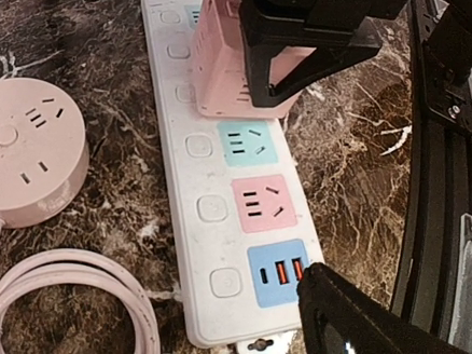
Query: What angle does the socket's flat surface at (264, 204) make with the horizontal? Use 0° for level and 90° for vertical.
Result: 0°
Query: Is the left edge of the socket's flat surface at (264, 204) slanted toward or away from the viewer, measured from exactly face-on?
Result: toward the viewer
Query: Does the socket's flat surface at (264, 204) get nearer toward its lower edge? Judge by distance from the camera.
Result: yes
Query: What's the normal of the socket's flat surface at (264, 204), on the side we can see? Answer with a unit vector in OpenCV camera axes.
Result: x=0.24, y=-0.48, z=-0.84
